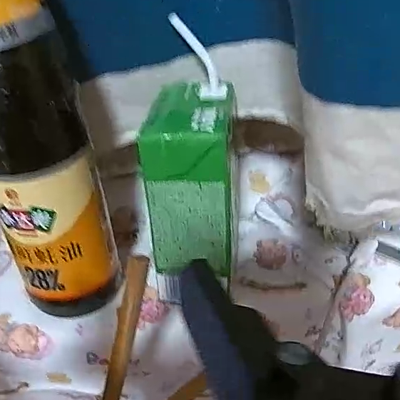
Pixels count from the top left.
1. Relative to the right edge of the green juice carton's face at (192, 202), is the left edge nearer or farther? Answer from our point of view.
farther
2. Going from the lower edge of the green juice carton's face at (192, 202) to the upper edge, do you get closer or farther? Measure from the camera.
closer
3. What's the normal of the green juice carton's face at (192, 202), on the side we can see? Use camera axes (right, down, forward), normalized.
x=-0.11, y=0.56, z=-0.82
